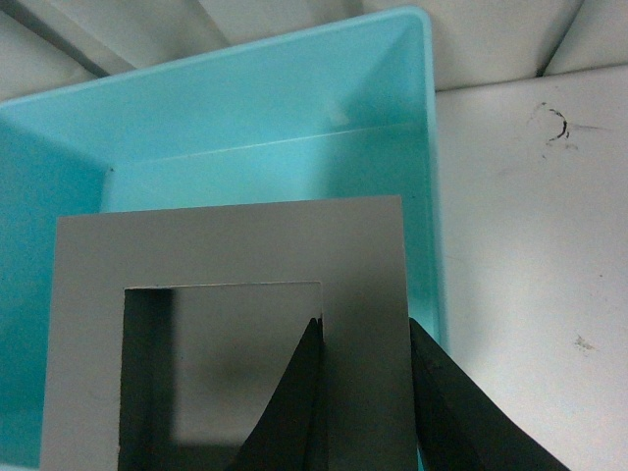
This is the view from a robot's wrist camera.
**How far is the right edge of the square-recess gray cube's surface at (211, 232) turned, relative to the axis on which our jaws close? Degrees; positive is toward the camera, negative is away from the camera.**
6

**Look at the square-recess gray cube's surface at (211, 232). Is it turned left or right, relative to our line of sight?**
left

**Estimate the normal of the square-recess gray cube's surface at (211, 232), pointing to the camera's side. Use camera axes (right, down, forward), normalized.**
(-0.11, -0.15, -0.98)

